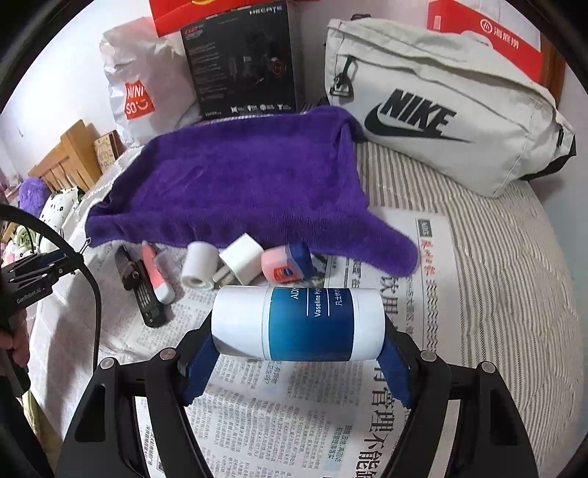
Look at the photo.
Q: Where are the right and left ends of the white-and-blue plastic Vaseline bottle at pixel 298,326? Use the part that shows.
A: 385,322 and 211,321
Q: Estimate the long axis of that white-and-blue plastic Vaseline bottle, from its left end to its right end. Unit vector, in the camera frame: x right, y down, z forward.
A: (1.00, 0.01, -0.01)
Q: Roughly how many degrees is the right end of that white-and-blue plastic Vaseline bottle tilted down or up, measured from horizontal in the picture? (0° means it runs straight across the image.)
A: 0 deg.
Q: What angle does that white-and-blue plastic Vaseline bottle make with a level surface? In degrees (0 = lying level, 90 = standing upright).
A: 4 deg.
